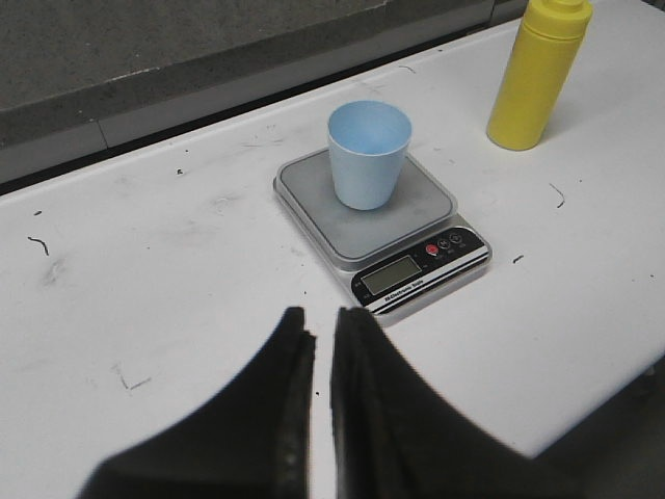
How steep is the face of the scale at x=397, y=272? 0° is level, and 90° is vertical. 7°.
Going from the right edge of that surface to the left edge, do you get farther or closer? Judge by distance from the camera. Closer.
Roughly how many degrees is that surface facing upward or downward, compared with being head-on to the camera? Up by 31°.
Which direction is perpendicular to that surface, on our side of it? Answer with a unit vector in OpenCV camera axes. [0.09, -0.54, -0.84]
